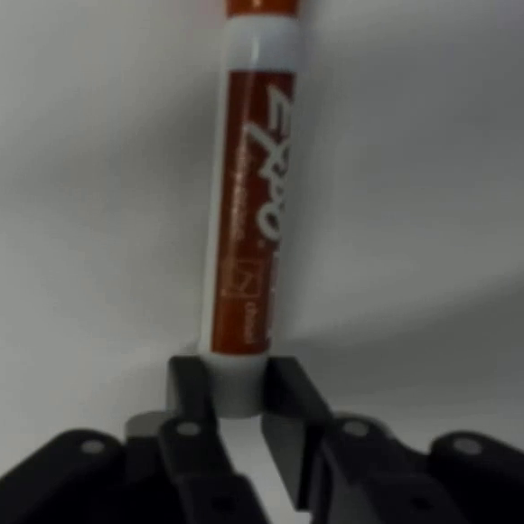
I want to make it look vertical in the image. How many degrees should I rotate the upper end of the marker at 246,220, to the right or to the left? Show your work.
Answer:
Ends: upper 265,0; lower 228,417
Result: Turn it to the left by 5°.
